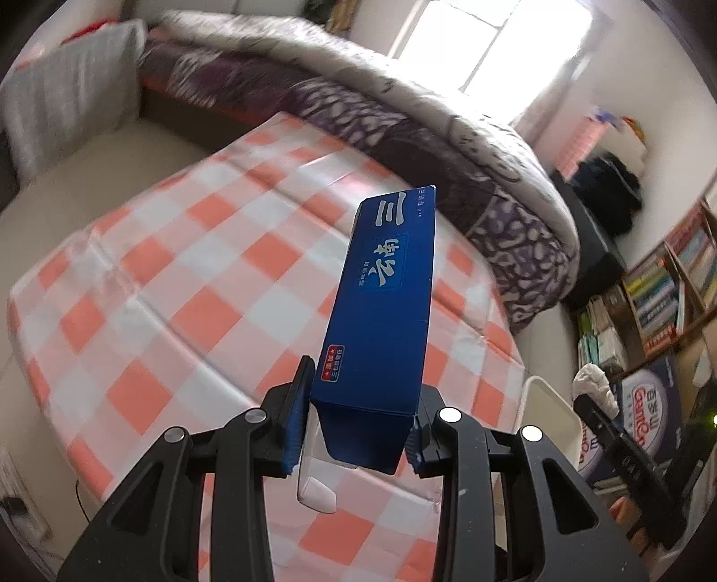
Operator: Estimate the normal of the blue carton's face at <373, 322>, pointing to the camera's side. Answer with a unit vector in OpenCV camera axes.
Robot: (-0.28, -0.60, -0.75)
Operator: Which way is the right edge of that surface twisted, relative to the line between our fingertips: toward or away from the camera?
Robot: toward
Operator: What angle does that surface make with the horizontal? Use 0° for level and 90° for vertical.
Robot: 37°
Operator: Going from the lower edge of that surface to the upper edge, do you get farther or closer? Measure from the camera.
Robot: farther
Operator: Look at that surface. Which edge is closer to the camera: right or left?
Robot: right
